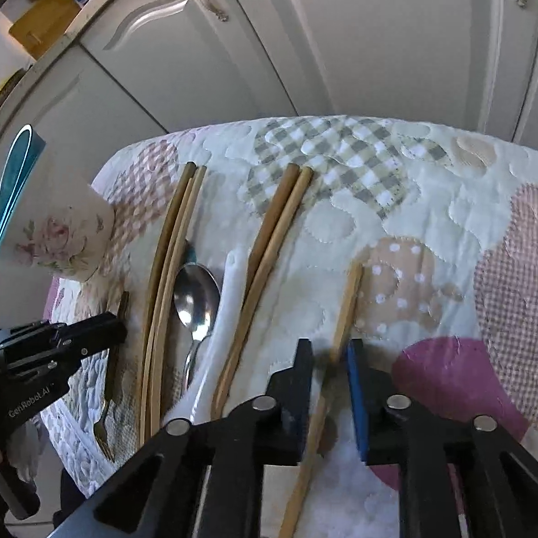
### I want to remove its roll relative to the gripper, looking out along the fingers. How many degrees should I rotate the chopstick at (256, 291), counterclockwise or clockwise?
turn it counterclockwise by 21°

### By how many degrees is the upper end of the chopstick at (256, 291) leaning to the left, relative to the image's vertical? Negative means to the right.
-21

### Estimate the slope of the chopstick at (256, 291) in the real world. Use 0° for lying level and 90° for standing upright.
0°

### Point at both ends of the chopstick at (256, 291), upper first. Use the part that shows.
(308, 167) and (213, 419)

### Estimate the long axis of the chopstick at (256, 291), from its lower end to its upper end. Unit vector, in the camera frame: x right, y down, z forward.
(0.36, -0.92, 0.16)

